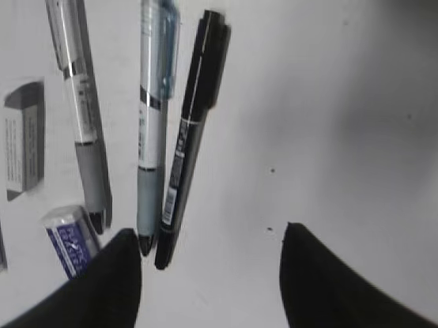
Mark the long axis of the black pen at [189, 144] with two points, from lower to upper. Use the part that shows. [160, 270] and [218, 12]
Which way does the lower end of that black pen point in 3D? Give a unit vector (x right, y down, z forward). x=-0.24, y=0.89, z=0.38
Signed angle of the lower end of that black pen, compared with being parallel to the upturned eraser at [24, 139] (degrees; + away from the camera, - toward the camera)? 4
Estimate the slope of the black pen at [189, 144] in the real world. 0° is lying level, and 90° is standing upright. 1 degree
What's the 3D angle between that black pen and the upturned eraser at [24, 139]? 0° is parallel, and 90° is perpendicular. 4 degrees
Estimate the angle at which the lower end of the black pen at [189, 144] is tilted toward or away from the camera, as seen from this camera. 23 degrees away from the camera
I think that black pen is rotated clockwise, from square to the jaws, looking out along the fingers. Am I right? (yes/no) yes
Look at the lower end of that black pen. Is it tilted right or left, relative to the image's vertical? left
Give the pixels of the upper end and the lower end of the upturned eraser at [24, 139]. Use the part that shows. [26, 77] and [23, 200]
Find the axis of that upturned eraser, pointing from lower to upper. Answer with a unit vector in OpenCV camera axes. x=0.20, y=-0.92, z=-0.33
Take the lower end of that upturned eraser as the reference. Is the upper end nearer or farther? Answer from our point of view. nearer
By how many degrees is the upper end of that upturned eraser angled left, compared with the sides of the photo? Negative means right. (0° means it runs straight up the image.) -1
